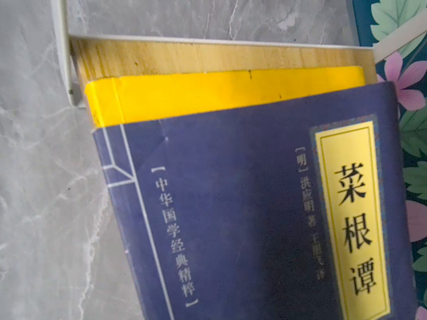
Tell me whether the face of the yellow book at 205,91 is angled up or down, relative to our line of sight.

Up.

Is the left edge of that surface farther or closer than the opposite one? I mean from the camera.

Closer.

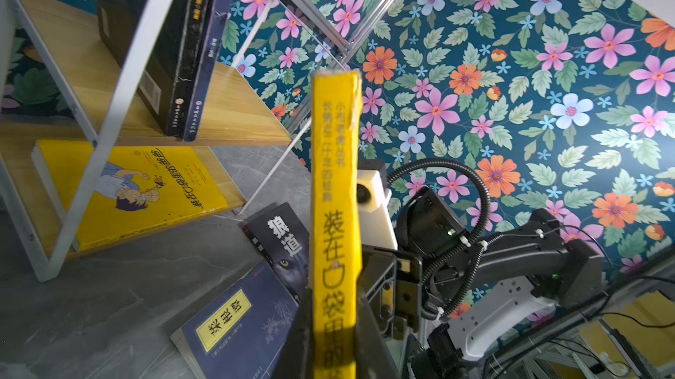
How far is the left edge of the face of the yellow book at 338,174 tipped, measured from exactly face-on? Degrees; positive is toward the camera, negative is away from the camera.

1

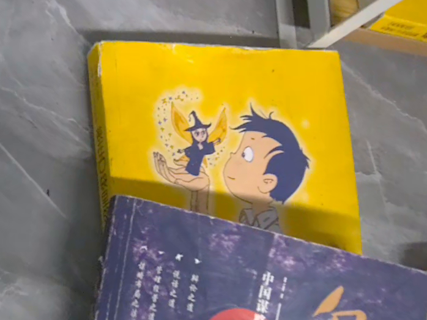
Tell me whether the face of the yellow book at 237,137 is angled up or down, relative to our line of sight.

Up.

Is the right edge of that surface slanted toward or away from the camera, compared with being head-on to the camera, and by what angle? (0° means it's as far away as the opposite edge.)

34 degrees away from the camera.

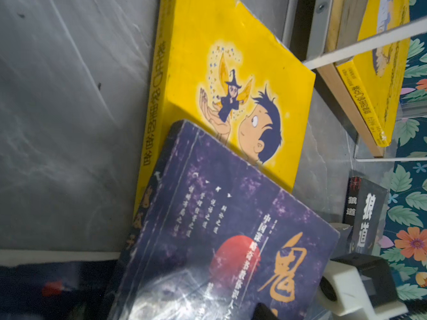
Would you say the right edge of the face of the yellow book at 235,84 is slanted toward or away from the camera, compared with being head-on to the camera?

Away from the camera.

